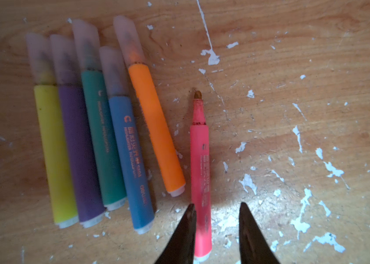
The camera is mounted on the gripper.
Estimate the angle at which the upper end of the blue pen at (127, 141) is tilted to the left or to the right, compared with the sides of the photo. 11 degrees left
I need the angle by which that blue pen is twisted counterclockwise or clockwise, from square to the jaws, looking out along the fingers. 13 degrees CCW
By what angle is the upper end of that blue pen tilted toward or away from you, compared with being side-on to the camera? 3 degrees away
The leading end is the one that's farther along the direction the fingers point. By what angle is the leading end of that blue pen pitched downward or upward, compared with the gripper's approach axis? 63 degrees up
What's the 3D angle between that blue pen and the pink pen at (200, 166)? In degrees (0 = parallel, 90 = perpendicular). 11 degrees
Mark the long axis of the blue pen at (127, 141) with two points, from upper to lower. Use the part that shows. (109, 46) and (145, 232)
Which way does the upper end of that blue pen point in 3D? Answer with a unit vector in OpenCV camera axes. [-0.21, -0.98, 0.02]
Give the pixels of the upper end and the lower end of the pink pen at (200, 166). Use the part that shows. (197, 90) and (204, 261)
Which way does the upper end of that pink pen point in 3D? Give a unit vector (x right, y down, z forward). [-0.04, -1.00, 0.08]
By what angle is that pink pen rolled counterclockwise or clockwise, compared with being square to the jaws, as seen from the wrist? 3 degrees CCW
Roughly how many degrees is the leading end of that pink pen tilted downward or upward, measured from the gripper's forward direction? 57 degrees up
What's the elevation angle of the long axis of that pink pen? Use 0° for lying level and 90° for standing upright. 6 degrees
